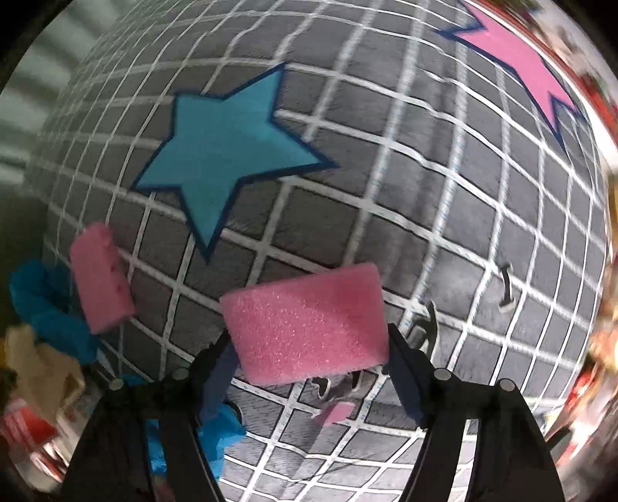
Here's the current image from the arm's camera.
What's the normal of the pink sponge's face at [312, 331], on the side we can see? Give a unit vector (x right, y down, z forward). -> [-0.03, 0.00, -1.00]
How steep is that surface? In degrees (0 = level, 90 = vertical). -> 4°
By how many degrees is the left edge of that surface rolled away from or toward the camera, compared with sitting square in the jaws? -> away from the camera by 1°
